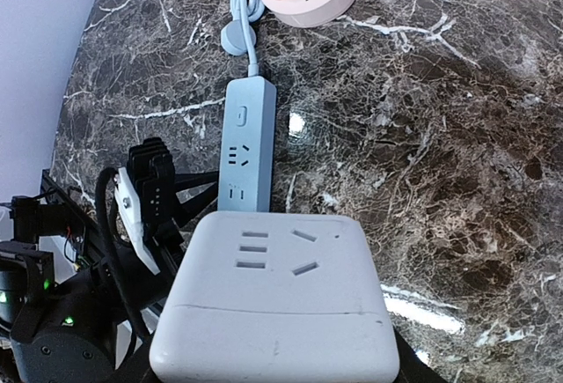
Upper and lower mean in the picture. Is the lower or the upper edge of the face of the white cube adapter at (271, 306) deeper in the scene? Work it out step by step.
Normal (right, down, forward): [0.02, -0.83, -0.55]
Result: Upper.
